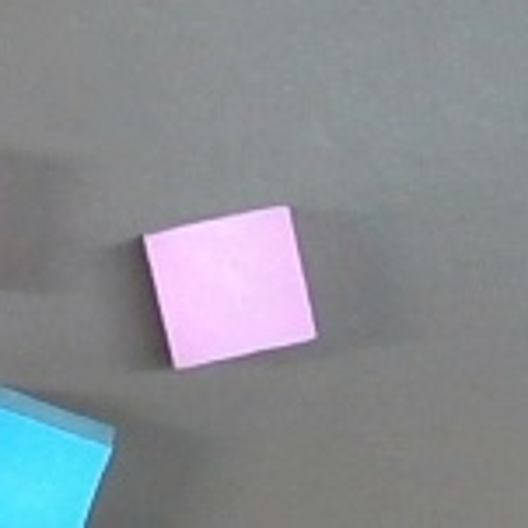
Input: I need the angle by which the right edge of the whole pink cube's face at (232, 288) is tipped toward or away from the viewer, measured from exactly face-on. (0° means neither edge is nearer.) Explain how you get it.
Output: Normal (right, down, forward): [0.06, 0.04, -1.00]
Result: away by 2 degrees
